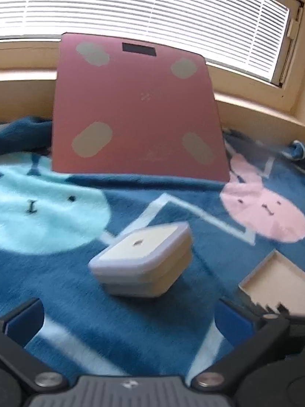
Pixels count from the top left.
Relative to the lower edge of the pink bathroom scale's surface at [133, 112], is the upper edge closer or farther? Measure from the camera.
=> Farther.
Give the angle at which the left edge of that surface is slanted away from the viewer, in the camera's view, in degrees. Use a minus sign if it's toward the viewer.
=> -21
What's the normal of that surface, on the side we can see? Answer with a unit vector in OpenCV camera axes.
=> [0.37, -0.23, -0.90]
